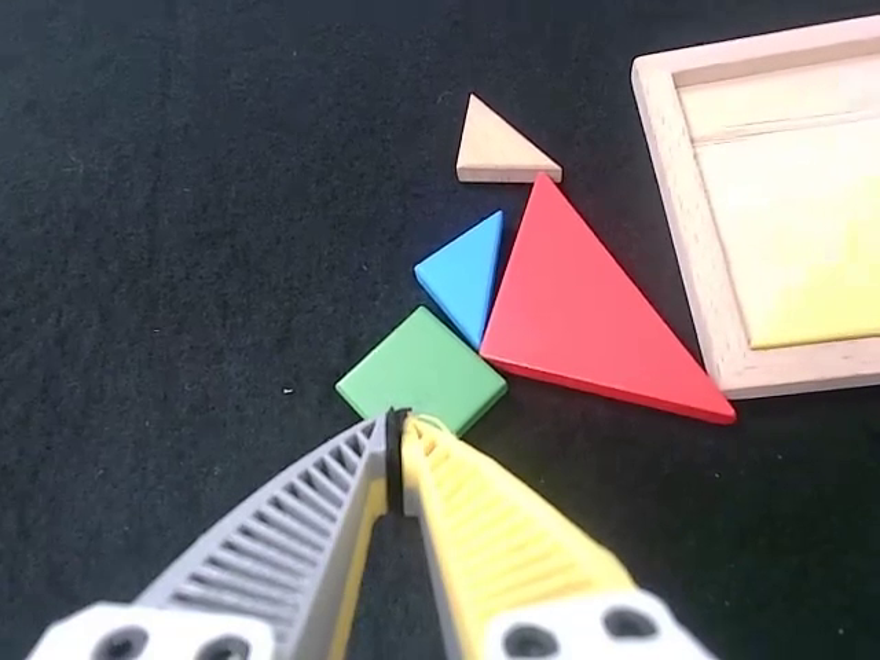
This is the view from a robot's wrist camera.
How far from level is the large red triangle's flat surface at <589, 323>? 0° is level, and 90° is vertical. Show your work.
Normal (right, down, forward): [-0.19, -0.43, -0.89]
Up: [-0.20, -0.40, -0.89]
Result: 2°.

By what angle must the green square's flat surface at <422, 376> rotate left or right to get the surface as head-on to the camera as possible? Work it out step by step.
Normal (right, down, forward): [-0.16, -0.37, -0.91]
Result: Turn it right by 11°.

